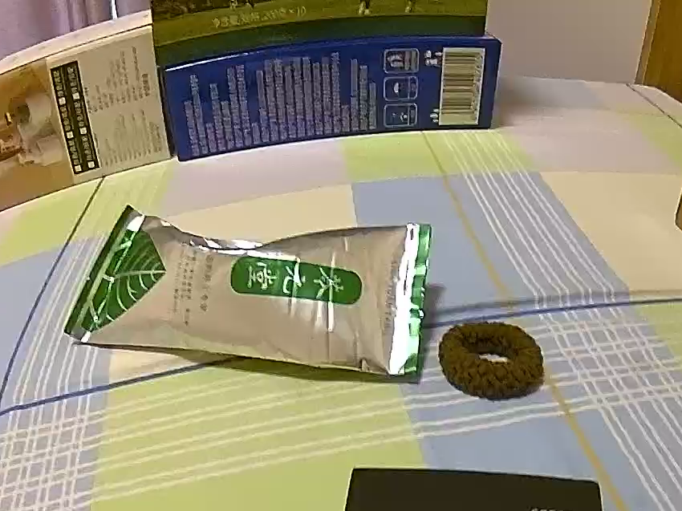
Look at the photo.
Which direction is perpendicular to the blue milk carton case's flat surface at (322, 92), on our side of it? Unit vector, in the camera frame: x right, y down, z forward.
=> x=0.10, y=0.51, z=-0.86
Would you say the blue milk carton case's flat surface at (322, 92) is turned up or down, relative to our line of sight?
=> Down
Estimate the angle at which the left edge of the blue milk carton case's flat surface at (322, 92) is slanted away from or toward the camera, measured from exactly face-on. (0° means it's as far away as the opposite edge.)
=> 4 degrees toward
